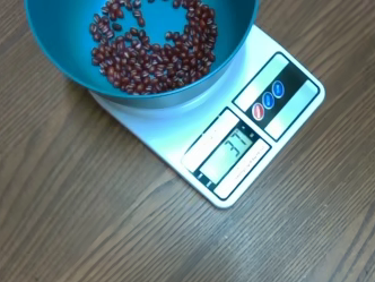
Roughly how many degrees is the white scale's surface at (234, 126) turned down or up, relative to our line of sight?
15° up.
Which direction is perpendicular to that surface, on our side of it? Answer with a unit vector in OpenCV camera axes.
[0.02, -0.22, -0.97]
